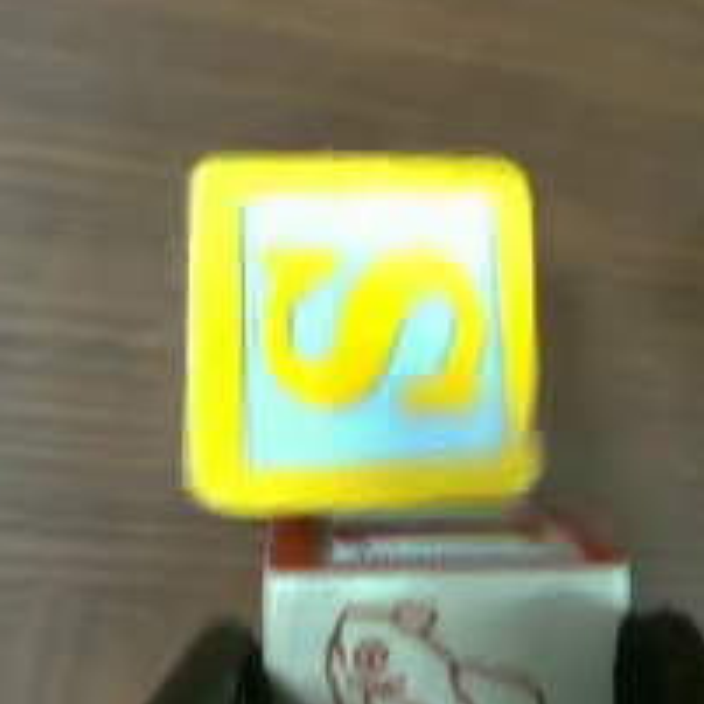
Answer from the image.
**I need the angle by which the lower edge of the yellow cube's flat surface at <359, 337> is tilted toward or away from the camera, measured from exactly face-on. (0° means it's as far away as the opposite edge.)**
1 deg toward

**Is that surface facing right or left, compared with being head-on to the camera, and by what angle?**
5 deg right

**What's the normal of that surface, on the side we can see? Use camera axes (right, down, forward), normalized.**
[0.07, -0.01, -1.00]

